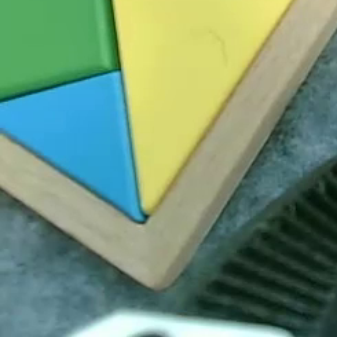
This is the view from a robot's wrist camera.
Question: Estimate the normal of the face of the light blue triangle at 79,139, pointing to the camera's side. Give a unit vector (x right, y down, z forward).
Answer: (-0.44, -0.03, -0.90)

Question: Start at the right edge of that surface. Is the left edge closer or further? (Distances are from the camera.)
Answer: Further.

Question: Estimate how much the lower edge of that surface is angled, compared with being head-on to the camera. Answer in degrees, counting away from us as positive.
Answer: -6

